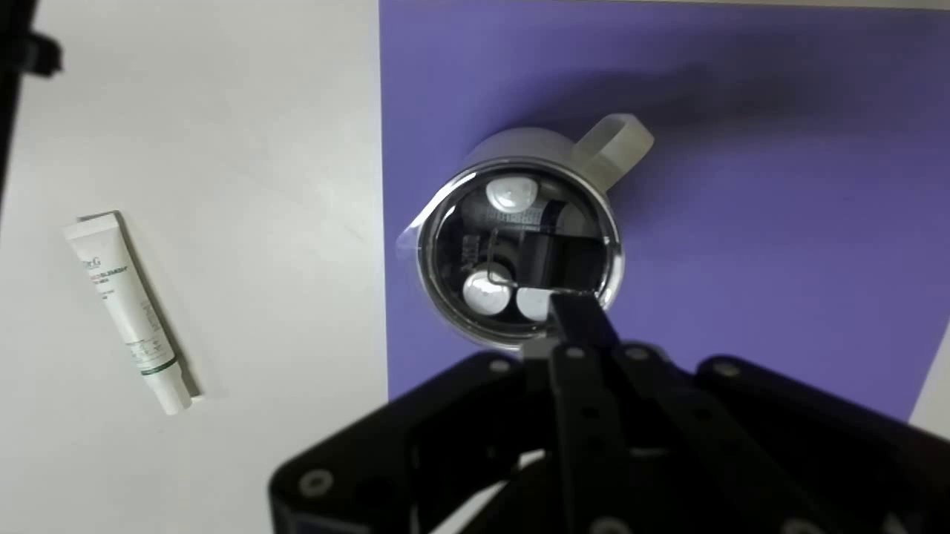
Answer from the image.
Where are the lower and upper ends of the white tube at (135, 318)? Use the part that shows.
(181, 410) and (86, 220)

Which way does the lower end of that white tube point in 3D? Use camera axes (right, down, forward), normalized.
[0.27, 0.92, 0.28]

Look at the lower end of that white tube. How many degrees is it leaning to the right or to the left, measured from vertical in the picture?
to the right by 27 deg

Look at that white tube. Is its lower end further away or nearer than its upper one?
further away

